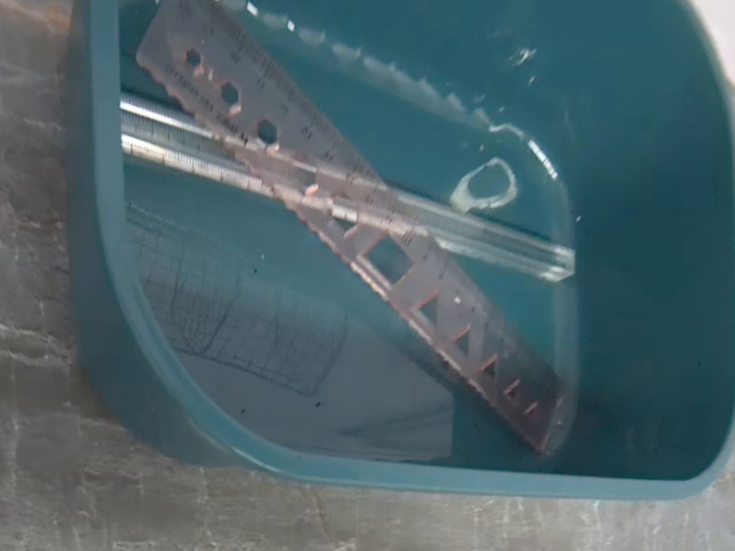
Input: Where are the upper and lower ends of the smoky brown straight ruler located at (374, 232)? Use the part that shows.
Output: (157, 9) and (570, 435)
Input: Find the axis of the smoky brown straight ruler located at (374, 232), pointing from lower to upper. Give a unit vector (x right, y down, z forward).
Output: [-0.70, -0.63, -0.34]
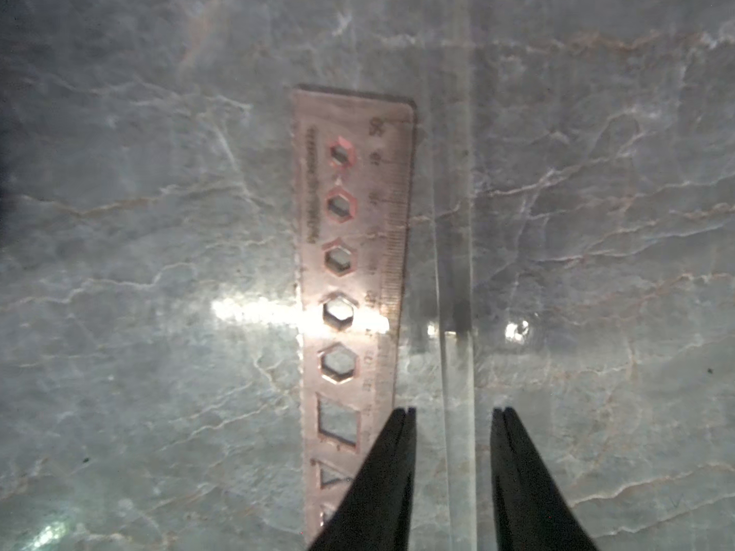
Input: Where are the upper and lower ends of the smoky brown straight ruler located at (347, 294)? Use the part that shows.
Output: (359, 94) and (332, 537)
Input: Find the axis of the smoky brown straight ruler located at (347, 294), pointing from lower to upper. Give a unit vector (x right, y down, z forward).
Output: [0.06, -0.90, -0.44]
